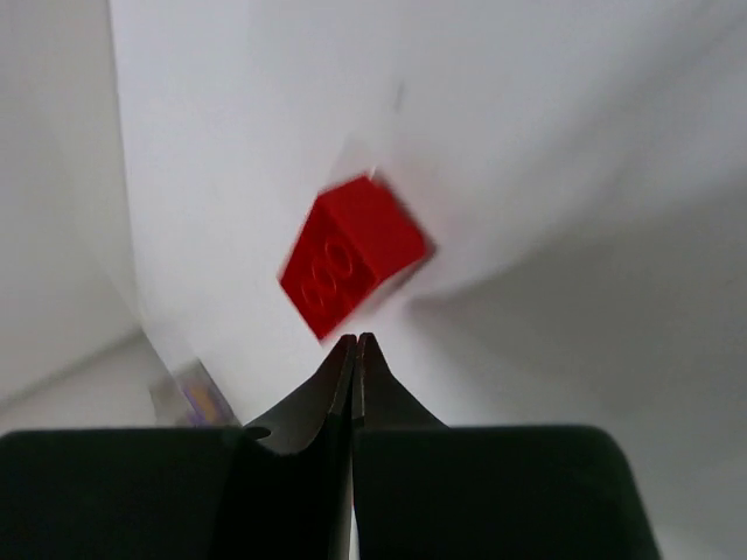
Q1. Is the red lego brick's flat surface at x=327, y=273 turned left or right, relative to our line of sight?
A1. left

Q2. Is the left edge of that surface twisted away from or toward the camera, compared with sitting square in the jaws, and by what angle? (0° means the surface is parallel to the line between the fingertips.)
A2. 45° away from the camera

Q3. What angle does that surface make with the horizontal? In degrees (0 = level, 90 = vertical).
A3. 2°

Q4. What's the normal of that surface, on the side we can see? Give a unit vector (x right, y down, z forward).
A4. x=-0.71, y=0.44, z=-0.55

